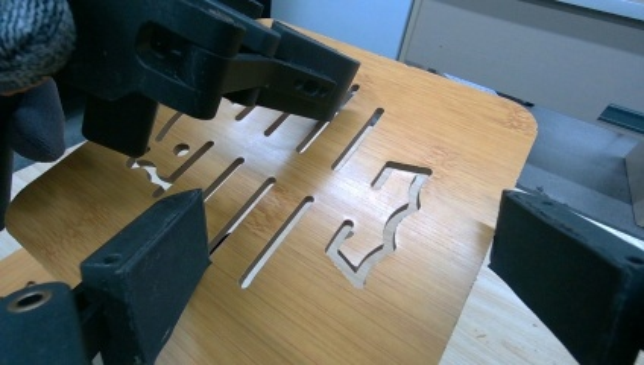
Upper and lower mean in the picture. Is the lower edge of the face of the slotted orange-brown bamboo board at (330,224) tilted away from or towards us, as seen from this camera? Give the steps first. Normal (right, down, forward): [-0.09, -0.51, -0.85]
Result: towards us
